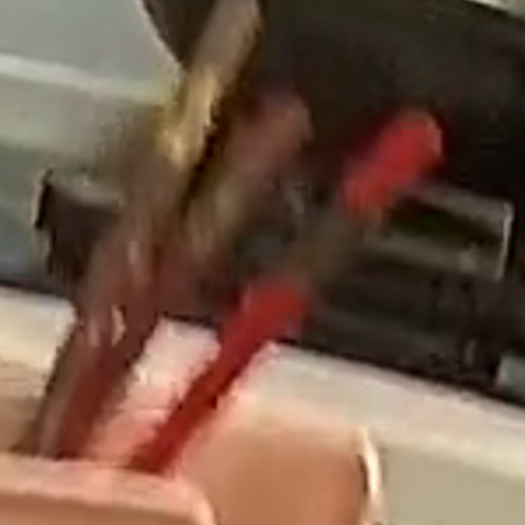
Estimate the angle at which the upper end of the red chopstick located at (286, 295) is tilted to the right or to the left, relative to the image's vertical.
Right by 38 deg.
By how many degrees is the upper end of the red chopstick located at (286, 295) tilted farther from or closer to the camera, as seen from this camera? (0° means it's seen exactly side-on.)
Farther by 7 deg.
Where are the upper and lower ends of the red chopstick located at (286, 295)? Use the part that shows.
(431, 114) and (143, 480)
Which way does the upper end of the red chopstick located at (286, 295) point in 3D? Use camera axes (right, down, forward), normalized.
(0.59, -0.80, 0.12)
